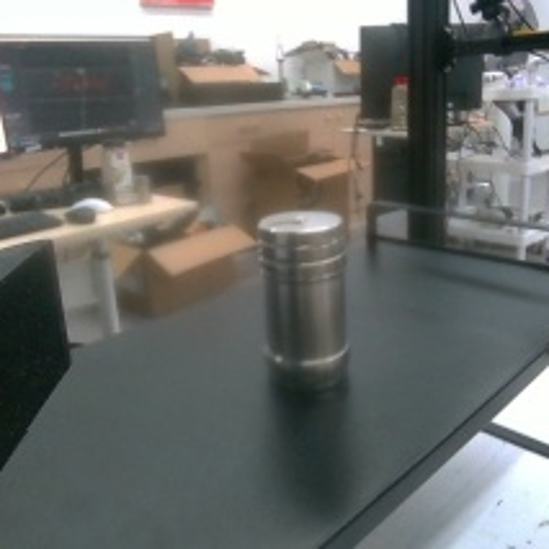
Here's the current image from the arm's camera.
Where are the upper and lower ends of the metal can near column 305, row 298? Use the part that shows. column 303, row 210 and column 306, row 387
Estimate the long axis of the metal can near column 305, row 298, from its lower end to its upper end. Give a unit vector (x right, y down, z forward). x=-0.03, y=-0.95, z=-0.32
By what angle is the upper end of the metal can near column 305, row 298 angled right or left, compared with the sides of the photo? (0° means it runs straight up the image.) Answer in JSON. {"direction": "left", "degrees": 1}
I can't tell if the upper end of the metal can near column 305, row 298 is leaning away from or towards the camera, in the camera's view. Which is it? Towards
